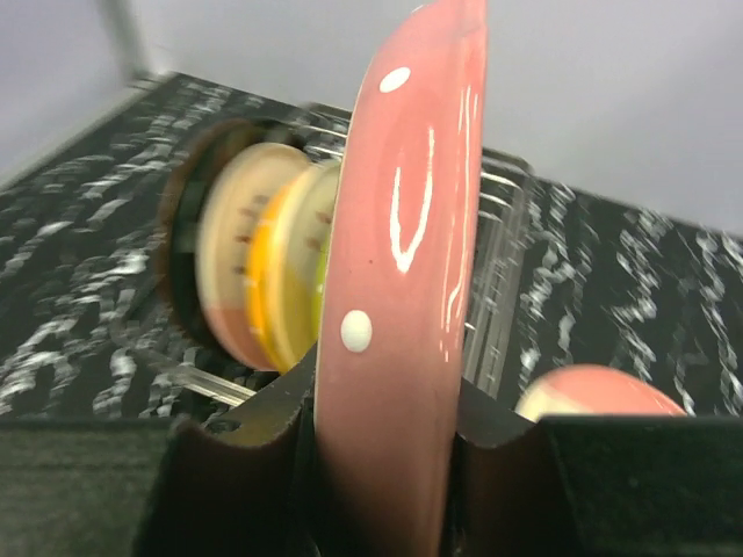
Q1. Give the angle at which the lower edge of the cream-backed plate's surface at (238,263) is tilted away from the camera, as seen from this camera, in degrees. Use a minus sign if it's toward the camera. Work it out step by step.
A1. Normal (right, down, forward): (0.89, 0.00, -0.45)
Result: -2

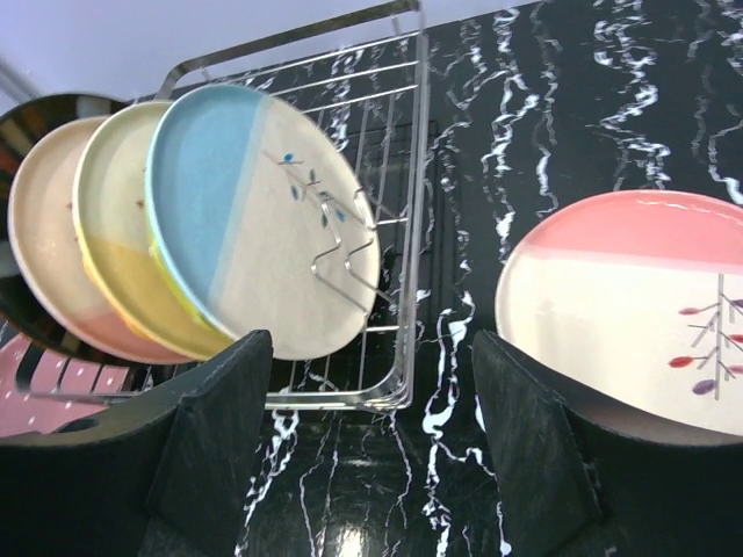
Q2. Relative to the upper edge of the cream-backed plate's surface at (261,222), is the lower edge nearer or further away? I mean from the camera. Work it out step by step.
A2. Normal (right, down, forward): (0.74, -0.28, -0.61)
Result: Nearer.

